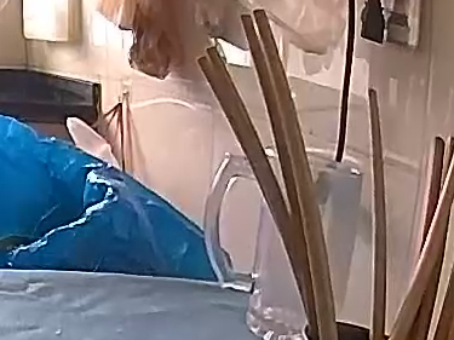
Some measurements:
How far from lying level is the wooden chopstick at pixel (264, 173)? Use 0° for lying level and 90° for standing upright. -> 60 degrees.
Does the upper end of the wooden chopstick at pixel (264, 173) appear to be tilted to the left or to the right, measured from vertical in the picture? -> To the left.
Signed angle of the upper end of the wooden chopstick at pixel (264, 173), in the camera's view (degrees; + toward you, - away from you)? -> 2
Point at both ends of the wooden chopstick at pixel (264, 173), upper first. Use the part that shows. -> (202, 44) and (312, 307)
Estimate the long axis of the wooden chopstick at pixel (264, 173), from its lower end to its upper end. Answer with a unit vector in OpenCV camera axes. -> x=-0.35, y=-0.94, z=-0.02
